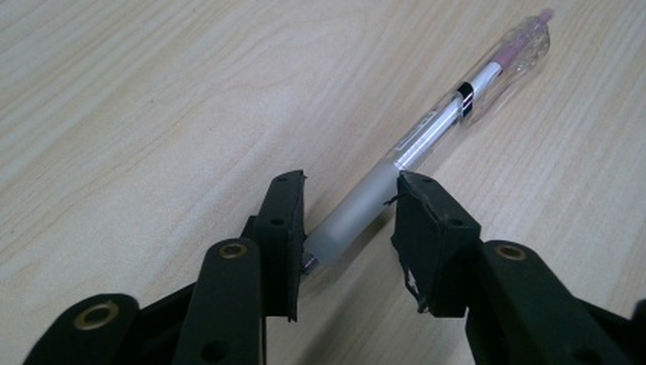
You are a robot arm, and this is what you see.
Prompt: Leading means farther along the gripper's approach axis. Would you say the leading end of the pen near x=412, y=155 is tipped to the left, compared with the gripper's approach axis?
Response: no

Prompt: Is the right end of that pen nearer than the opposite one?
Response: no

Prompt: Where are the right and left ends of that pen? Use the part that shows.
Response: x=556, y=14 and x=298, y=265

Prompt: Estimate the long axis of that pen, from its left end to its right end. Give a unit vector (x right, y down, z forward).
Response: (0.70, -0.63, 0.33)

